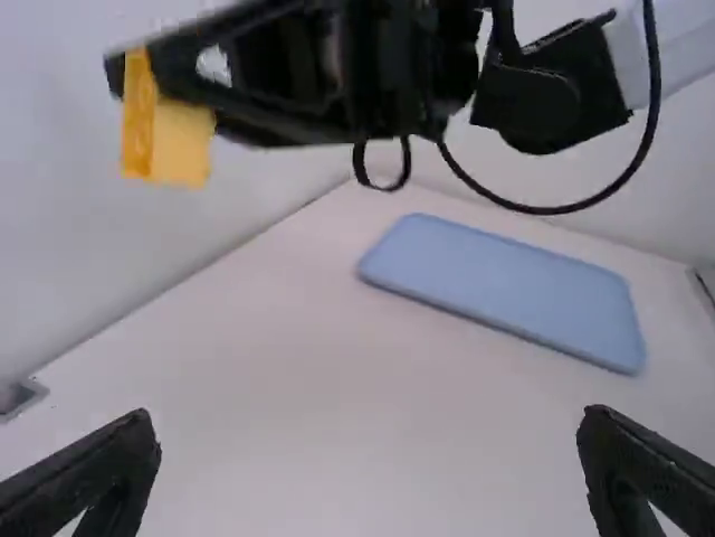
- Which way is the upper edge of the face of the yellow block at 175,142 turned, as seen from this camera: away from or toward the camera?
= Toward the camera
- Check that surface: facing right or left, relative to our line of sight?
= Right
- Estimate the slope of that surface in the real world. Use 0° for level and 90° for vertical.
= 85 degrees
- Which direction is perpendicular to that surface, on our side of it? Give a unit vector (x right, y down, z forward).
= (0.79, 0.33, -0.51)
